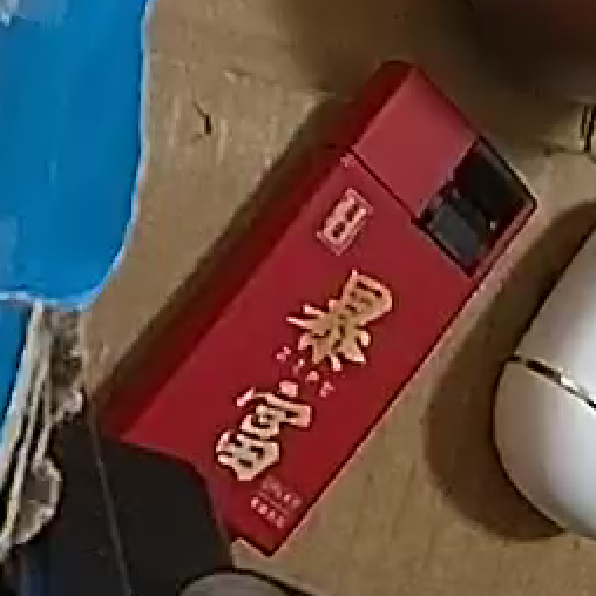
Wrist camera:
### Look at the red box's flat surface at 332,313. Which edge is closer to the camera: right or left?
Left

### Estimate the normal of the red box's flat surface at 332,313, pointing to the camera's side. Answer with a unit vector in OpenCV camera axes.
x=0.42, y=0.19, z=-0.89

